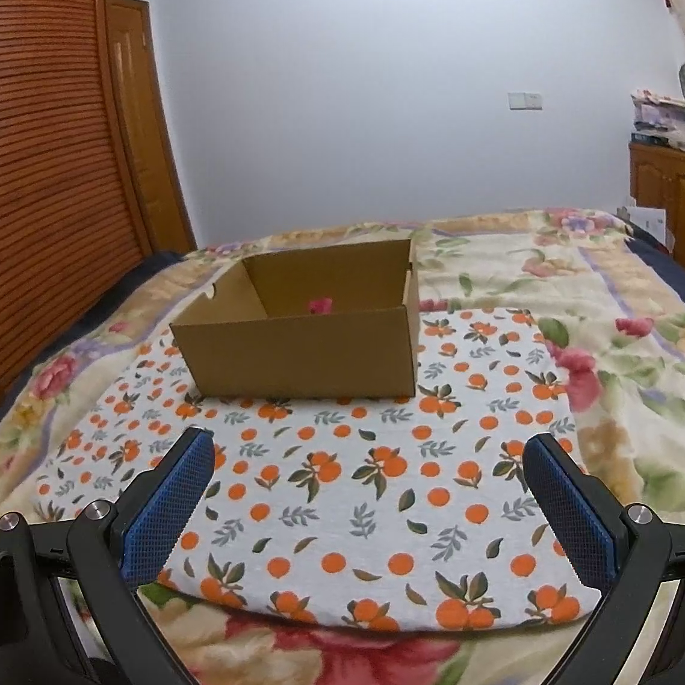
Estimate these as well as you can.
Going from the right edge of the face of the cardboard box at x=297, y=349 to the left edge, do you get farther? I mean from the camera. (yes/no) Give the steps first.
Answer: Normal (right, down, forward): x=-0.18, y=0.58, z=-0.79
Result: Yes.
